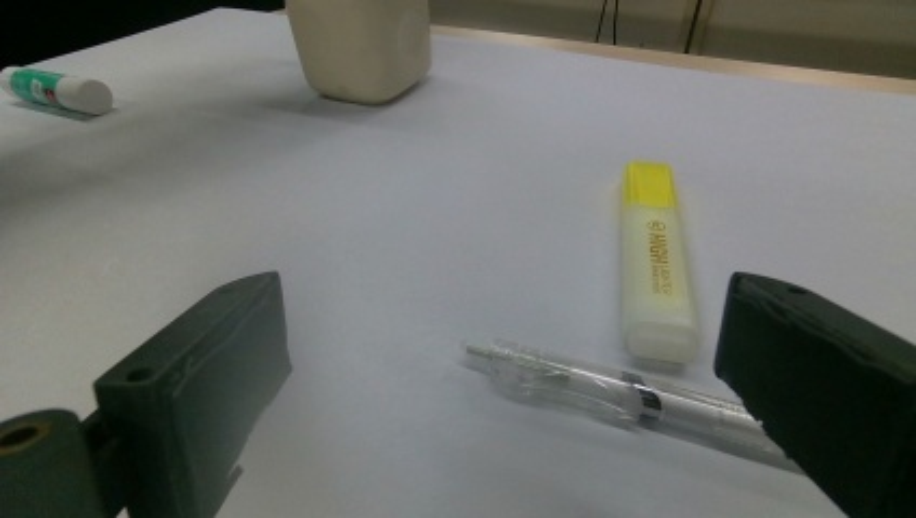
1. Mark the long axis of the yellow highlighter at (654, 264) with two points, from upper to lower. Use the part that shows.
(647, 159) and (662, 372)
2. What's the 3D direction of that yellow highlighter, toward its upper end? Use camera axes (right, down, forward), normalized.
(0.25, -0.65, 0.71)
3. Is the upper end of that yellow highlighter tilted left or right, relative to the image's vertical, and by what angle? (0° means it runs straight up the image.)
4 degrees left
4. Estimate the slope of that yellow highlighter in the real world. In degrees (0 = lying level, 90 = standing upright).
1 degree
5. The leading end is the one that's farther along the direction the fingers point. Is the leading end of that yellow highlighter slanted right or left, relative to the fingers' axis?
right
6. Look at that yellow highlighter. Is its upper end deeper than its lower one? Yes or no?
yes
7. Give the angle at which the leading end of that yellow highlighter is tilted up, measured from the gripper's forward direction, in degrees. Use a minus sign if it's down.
25
